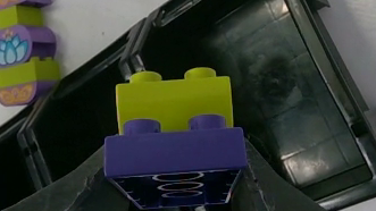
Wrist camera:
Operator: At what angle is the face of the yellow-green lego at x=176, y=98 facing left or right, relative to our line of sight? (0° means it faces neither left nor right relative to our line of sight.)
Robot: 1° left
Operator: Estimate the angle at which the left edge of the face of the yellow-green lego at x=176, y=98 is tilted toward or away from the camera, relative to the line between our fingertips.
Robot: 2° toward the camera
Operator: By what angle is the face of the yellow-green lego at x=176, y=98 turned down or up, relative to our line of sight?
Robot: 16° up
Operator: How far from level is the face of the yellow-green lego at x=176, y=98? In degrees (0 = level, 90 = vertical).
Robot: 37°
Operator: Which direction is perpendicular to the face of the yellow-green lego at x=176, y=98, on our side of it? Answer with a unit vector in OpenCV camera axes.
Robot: [0.01, -0.27, -0.96]
